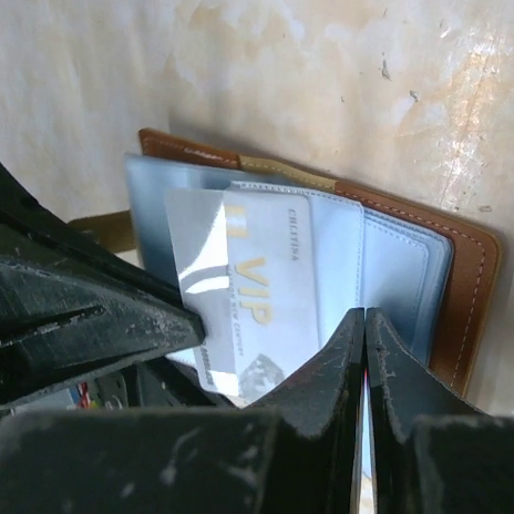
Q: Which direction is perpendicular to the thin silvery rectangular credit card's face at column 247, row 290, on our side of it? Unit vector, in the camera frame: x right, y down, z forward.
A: (-0.53, 0.34, -0.78)
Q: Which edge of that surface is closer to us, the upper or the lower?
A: The upper edge
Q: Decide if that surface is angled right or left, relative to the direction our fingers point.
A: Left
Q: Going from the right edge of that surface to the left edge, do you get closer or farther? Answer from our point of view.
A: Farther
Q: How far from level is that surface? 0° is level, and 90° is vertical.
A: 21°
